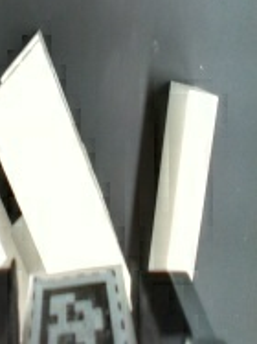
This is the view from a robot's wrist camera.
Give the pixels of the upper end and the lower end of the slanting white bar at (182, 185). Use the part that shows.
(194, 87) and (170, 282)
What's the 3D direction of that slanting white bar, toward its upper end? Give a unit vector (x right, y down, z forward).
x=0.18, y=-0.95, z=-0.24
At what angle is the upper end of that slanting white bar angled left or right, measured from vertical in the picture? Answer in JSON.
{"direction": "right", "degrees": 7}
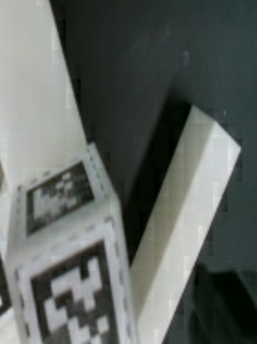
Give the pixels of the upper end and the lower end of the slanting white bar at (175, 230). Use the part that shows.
(217, 124) and (134, 332)
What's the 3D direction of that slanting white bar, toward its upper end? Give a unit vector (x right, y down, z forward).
x=0.53, y=-0.84, z=-0.14
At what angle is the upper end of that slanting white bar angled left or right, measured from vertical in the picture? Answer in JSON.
{"direction": "right", "degrees": 22}
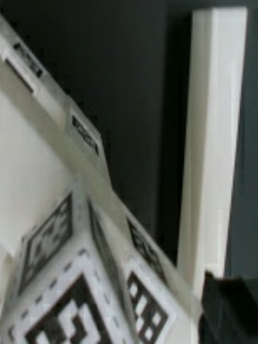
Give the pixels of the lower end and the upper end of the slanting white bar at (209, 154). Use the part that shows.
(198, 296) and (221, 8)
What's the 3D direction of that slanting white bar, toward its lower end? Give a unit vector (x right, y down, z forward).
x=-0.07, y=0.96, z=0.28
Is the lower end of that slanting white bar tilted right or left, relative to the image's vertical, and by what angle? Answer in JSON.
{"direction": "left", "degrees": 5}
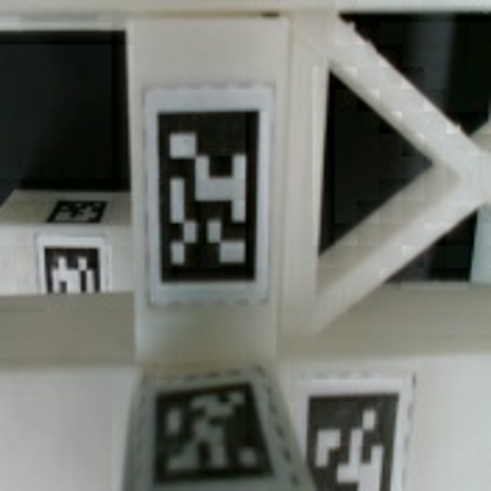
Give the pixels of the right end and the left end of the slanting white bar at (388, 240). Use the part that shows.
(482, 168) and (307, 301)
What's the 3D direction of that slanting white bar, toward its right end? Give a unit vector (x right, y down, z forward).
x=0.91, y=-0.41, z=0.02
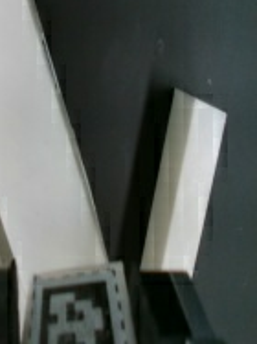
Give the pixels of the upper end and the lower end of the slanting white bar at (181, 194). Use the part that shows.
(201, 100) and (162, 286)
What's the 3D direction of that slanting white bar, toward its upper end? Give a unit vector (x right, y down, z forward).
x=0.30, y=-0.93, z=-0.20
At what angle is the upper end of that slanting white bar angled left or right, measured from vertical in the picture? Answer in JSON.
{"direction": "right", "degrees": 12}
